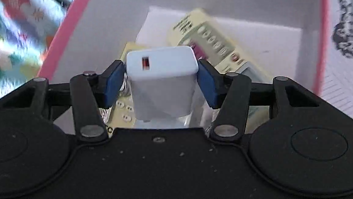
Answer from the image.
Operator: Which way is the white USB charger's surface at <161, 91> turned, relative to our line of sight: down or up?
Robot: down
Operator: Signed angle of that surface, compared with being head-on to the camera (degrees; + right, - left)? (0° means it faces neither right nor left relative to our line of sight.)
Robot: 3
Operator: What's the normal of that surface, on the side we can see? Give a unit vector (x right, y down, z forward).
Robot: (0.08, 0.75, -0.66)
